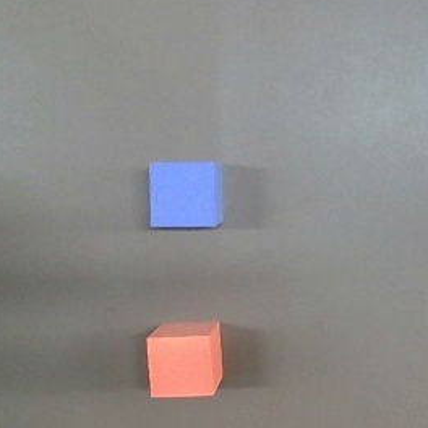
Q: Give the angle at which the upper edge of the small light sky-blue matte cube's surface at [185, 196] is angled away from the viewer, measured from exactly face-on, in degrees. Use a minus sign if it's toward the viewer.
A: -5
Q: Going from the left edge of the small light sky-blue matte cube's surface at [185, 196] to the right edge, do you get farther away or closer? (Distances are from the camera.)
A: closer
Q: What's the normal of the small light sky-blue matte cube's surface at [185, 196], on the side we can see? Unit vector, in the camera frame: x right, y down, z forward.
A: (-0.16, 0.11, -0.98)
